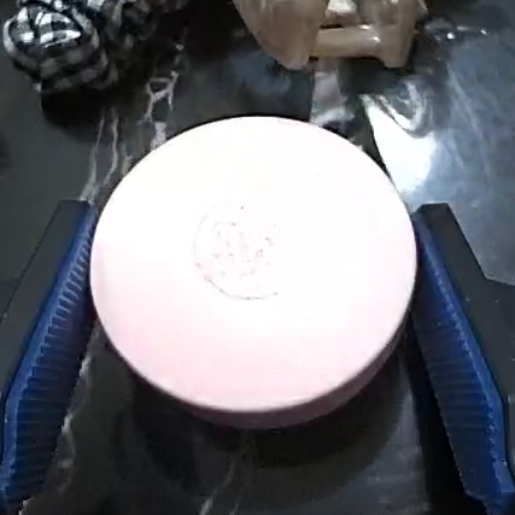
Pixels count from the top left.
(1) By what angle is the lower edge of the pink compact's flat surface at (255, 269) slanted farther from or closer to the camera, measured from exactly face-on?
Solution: closer by 20 deg
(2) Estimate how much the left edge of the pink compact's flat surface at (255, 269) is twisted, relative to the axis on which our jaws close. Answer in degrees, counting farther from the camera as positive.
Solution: 6
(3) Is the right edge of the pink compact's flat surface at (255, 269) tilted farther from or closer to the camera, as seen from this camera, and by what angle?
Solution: closer by 6 deg
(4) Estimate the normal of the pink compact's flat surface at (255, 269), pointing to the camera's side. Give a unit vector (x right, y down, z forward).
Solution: [-0.10, -0.36, -0.93]
